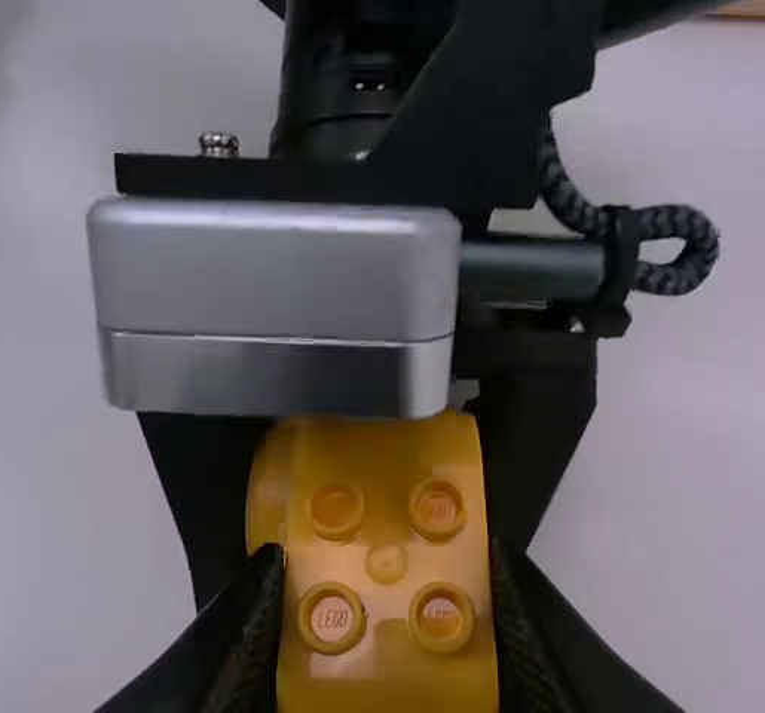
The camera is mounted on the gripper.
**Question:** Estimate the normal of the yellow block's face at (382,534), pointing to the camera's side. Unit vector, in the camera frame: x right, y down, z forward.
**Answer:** (-0.09, -0.52, -0.85)

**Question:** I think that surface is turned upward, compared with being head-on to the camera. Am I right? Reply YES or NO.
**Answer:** YES

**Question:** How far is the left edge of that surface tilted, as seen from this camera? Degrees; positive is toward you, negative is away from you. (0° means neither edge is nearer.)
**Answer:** -5

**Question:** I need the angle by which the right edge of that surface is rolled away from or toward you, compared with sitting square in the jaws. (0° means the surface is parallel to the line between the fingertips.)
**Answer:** 4 deg toward

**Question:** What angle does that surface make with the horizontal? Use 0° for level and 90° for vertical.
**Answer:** 6 deg

